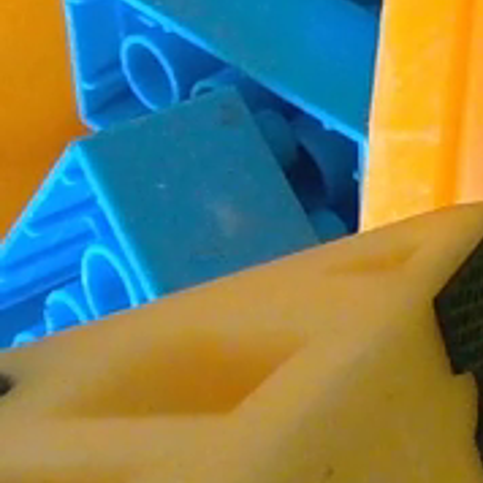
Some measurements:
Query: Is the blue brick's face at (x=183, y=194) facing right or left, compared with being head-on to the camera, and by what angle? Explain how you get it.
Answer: Normal (right, down, forward): [0.15, -0.43, -0.89]
Result: right by 8°
